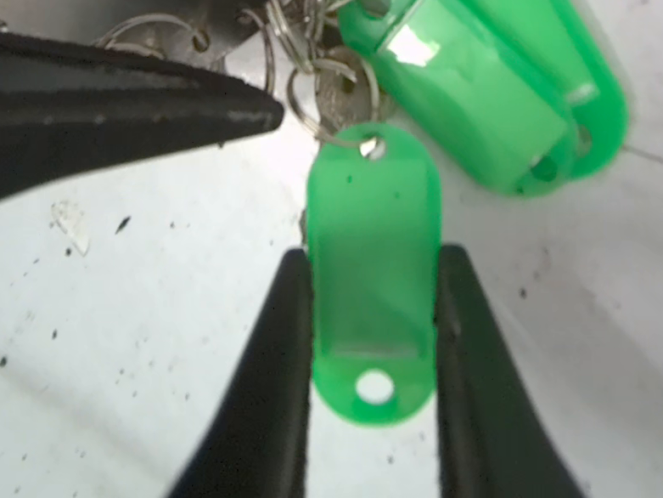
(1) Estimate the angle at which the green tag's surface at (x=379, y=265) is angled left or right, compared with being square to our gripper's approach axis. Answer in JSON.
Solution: {"direction": "left", "degrees": 3}
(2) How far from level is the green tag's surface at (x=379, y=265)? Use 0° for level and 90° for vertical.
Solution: 16 deg
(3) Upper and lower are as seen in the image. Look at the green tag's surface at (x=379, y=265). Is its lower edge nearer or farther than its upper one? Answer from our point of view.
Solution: farther
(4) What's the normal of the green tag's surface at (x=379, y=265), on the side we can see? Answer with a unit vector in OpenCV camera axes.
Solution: x=-0.10, y=0.42, z=-0.90
